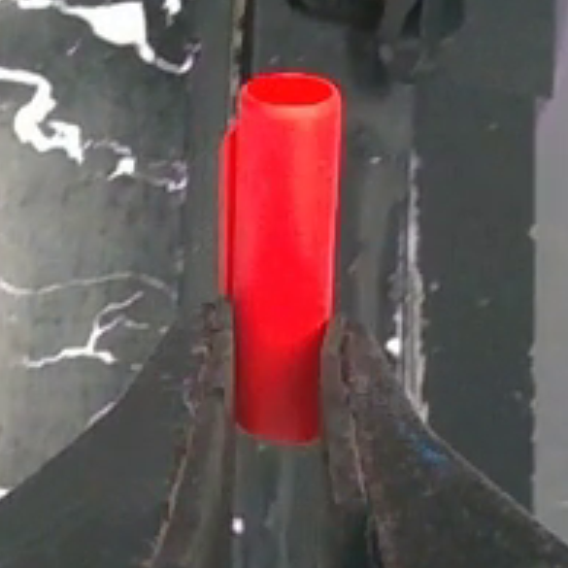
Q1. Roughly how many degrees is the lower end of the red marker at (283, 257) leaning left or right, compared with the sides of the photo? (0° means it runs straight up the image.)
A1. left by 2°

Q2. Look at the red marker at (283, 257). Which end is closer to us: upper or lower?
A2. upper

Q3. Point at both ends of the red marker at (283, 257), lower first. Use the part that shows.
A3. (275, 443) and (290, 74)

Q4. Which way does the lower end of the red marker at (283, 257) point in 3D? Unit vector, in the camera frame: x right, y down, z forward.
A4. [-0.04, 0.95, 0.32]

